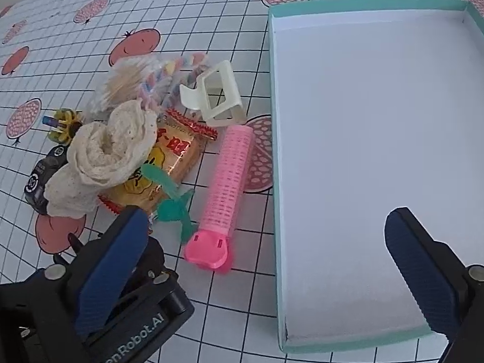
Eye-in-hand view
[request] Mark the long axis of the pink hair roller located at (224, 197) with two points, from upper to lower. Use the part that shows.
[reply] (243, 125) and (206, 269)
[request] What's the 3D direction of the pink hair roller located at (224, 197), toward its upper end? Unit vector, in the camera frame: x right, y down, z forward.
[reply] x=0.23, y=-0.91, z=0.35
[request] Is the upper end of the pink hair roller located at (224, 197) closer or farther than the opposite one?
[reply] farther
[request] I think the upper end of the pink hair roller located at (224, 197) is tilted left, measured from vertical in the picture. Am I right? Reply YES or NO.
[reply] NO
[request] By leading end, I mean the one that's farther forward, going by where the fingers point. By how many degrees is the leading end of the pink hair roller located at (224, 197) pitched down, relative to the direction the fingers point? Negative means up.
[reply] -42
